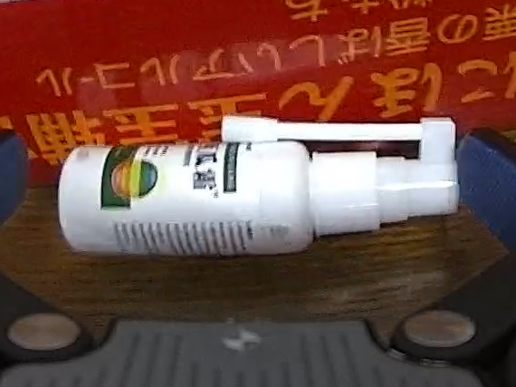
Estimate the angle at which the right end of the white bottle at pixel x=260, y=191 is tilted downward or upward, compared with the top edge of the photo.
9° upward
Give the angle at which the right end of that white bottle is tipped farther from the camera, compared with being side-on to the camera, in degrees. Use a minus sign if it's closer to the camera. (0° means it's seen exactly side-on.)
3
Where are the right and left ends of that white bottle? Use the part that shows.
x=458, y=152 and x=59, y=217
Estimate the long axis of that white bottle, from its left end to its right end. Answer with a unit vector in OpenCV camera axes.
(0.99, -0.16, 0.04)
